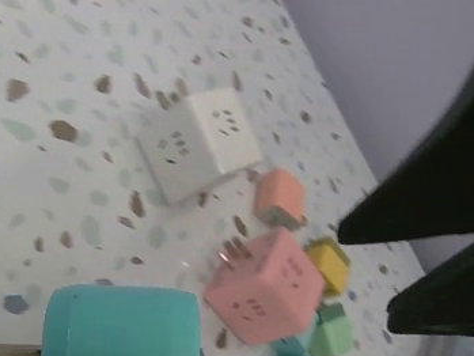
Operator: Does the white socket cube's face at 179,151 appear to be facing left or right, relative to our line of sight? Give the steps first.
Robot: Normal (right, down, forward): (-0.57, 0.22, -0.79)
Result: Left.
